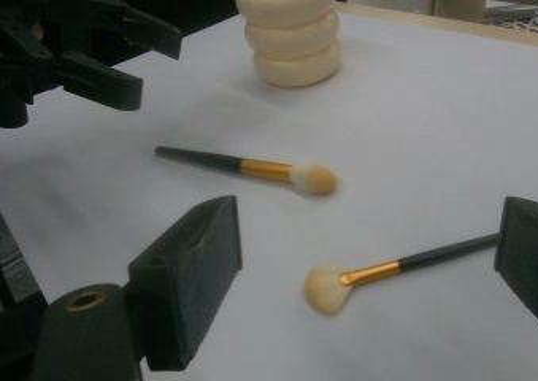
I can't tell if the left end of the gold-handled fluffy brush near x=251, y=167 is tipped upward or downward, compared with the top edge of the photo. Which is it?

up

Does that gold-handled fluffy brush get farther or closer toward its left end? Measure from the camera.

farther

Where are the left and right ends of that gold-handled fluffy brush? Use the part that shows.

x=156, y=149 and x=336, y=182

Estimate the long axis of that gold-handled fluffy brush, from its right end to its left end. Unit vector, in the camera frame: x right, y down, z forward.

[-0.81, -0.18, 0.56]

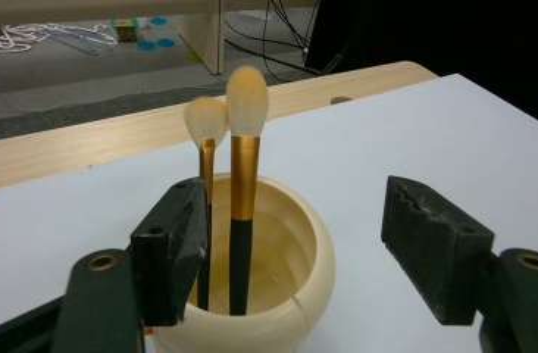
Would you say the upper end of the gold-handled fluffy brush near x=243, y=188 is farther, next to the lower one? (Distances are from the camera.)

no

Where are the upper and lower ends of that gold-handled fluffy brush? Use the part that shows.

x=249, y=66 and x=237, y=314

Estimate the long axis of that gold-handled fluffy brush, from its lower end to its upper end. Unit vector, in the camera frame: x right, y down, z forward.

[0.06, -0.98, -0.17]

